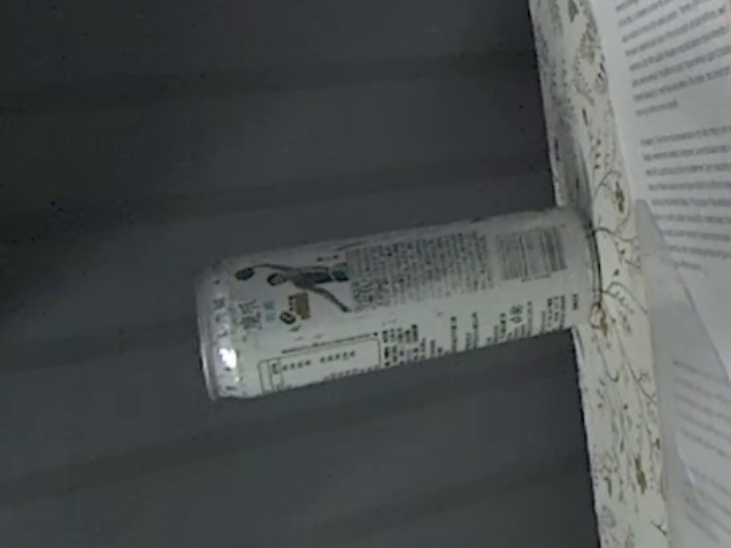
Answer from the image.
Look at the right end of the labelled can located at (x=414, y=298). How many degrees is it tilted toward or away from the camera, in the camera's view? Away by 4 deg.
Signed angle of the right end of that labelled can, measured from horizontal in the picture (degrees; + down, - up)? -11
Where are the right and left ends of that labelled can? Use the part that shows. (x=594, y=261) and (x=200, y=341)
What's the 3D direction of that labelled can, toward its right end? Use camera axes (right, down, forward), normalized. x=0.99, y=-0.17, z=0.04
